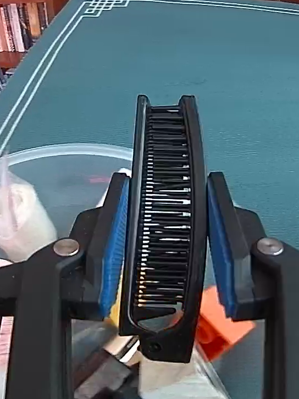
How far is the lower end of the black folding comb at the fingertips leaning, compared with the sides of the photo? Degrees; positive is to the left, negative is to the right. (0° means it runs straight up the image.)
1
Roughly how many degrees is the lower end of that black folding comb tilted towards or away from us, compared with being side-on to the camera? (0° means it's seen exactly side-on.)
towards us by 17 degrees
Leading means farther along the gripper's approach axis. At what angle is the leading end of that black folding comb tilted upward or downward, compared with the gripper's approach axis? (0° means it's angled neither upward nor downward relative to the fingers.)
upward by 38 degrees
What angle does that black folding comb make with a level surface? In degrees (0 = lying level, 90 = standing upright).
16 degrees
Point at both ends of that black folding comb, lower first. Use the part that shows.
163,362 and 167,95
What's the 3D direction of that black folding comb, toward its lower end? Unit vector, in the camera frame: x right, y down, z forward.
x=-0.03, y=0.94, z=-0.33
